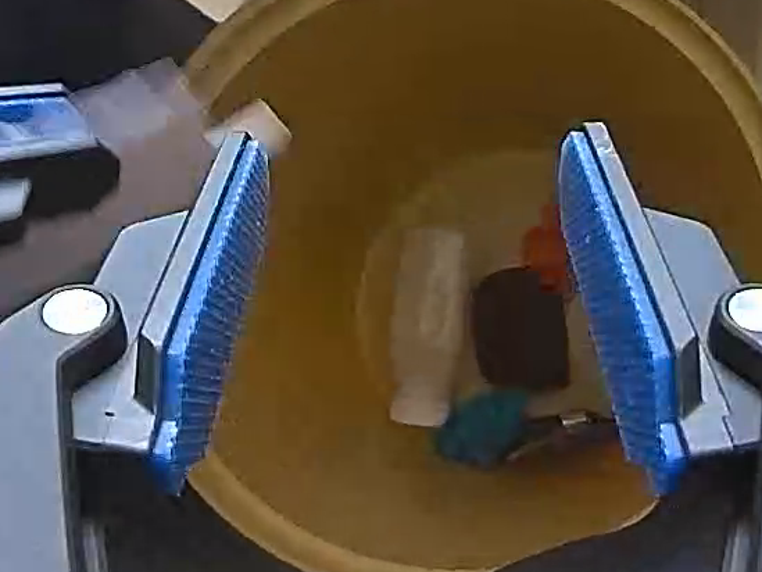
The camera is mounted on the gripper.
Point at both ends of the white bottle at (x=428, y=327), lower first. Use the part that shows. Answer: (x=416, y=428) and (x=439, y=226)
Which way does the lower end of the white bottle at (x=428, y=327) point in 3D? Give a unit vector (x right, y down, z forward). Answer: x=-0.11, y=0.99, z=0.05
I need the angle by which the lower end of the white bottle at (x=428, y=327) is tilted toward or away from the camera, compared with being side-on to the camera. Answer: 6° away from the camera
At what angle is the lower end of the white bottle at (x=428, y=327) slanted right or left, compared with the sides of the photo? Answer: 7° left
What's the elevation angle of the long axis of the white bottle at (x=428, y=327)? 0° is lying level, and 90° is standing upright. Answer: 7°
